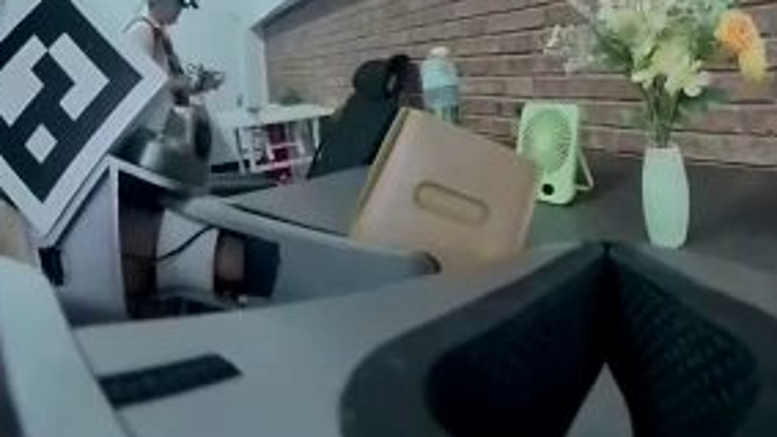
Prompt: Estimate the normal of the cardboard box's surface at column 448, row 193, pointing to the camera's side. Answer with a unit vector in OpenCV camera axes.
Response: x=0.06, y=0.07, z=-1.00

